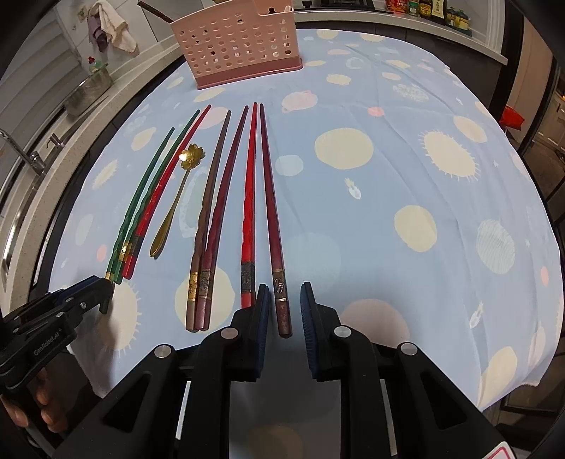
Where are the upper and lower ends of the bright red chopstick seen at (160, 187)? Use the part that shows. (210, 104) and (126, 278)
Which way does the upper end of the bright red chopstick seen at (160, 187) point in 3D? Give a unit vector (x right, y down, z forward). (0.13, -0.88, 0.45)
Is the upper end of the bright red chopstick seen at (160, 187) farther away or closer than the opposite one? farther away
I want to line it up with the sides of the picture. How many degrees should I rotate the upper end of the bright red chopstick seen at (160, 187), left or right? turn it 26 degrees left
